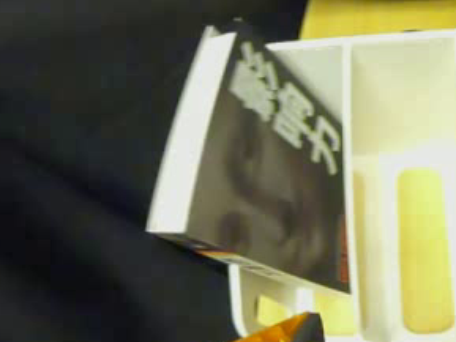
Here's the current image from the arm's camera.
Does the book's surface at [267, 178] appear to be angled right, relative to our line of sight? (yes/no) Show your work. Normal (right, down, forward): [0.78, -0.08, -0.62]
Result: Yes
